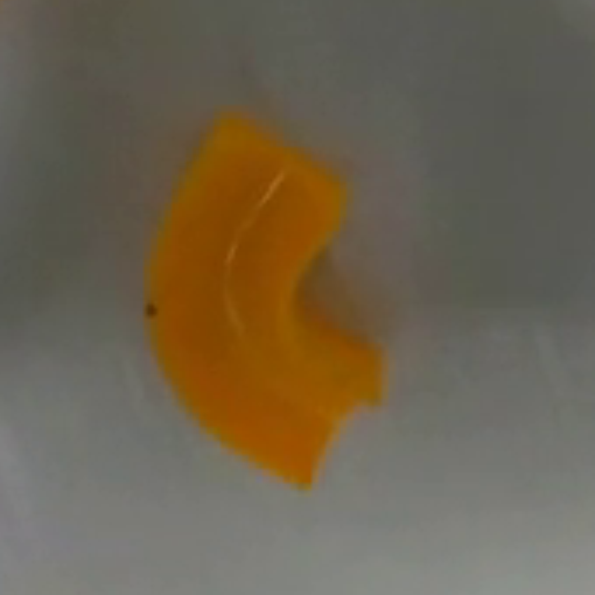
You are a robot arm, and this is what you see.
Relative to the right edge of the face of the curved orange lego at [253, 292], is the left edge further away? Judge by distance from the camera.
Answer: No
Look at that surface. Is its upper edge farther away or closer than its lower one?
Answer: Closer
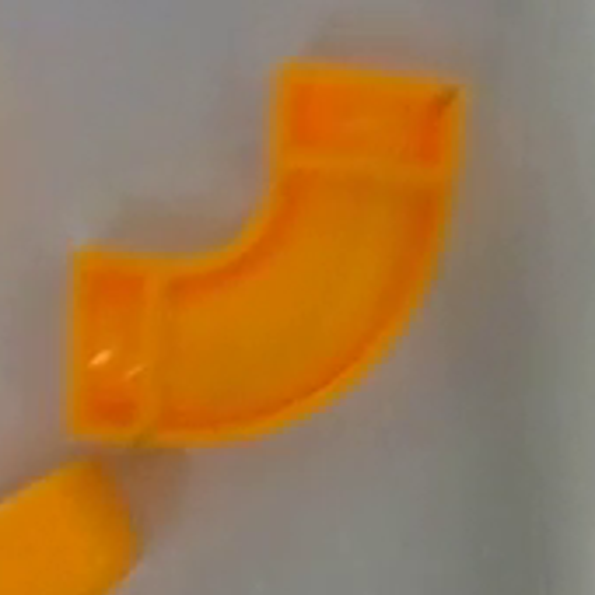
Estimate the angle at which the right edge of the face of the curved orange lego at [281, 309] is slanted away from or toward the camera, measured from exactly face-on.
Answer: 1 degree toward
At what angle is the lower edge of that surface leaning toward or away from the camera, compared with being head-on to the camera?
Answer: 3 degrees away
